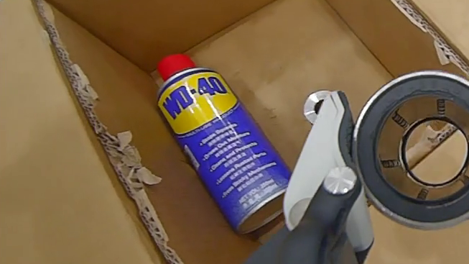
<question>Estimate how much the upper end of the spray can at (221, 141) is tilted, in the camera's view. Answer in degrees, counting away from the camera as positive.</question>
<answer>26</answer>
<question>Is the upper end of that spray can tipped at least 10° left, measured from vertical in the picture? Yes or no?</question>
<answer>Yes</answer>
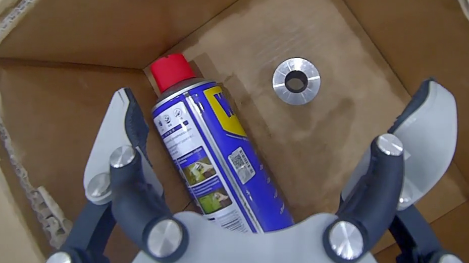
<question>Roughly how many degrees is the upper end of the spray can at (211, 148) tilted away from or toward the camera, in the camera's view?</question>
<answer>0°</answer>
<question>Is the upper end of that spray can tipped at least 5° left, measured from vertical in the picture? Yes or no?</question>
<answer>Yes</answer>
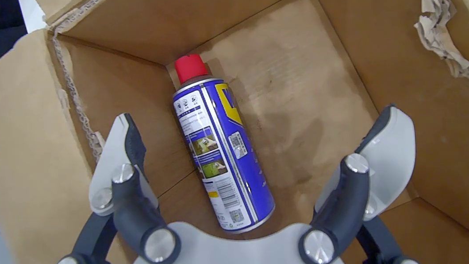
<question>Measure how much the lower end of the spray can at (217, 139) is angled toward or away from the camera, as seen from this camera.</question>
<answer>0°</answer>
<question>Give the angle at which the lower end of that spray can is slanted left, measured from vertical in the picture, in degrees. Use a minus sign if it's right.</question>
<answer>-20</answer>
